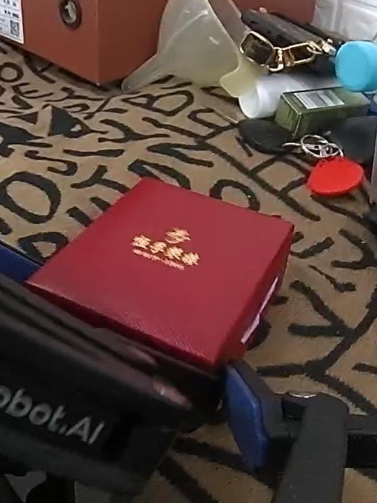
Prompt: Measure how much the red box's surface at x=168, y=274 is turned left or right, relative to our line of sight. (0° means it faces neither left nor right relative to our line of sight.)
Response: Right by 5 degrees

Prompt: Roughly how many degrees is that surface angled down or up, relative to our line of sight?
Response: Up by 47 degrees

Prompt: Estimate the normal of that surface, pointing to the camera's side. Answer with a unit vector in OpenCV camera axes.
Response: (0.08, -0.76, -0.64)

